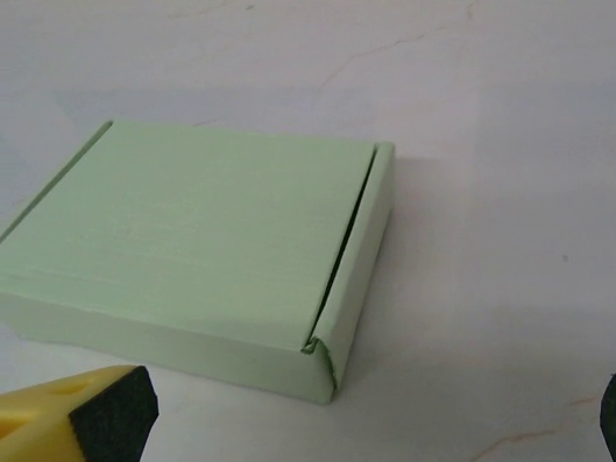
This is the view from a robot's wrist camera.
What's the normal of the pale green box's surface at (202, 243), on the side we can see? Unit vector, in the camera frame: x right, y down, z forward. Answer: [-0.19, -0.63, -0.76]
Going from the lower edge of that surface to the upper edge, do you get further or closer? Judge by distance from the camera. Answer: Further.
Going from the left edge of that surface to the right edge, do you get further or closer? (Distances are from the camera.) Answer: Closer.
